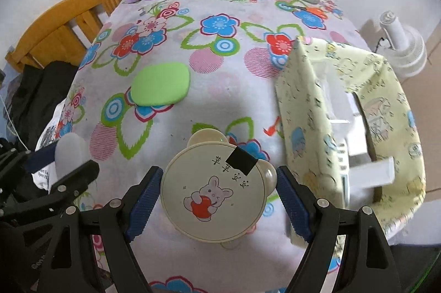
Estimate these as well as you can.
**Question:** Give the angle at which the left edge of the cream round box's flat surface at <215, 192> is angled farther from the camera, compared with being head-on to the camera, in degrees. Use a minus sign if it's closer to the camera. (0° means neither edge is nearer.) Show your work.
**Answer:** Normal (right, down, forward): x=-0.01, y=-0.07, z=-1.00
Result: 2

